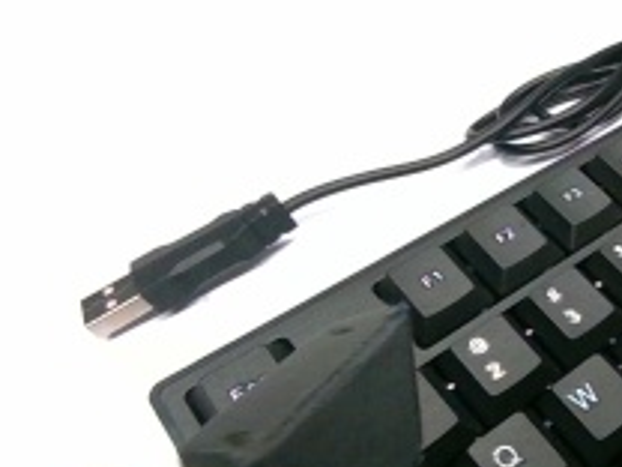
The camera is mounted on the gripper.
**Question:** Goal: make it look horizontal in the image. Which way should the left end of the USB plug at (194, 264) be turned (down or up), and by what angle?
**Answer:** Turn it 30° up

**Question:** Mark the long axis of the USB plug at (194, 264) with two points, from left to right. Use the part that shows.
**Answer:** (87, 326) and (287, 209)

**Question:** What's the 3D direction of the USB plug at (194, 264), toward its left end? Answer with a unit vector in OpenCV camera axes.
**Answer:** x=-0.82, y=0.57, z=-0.07

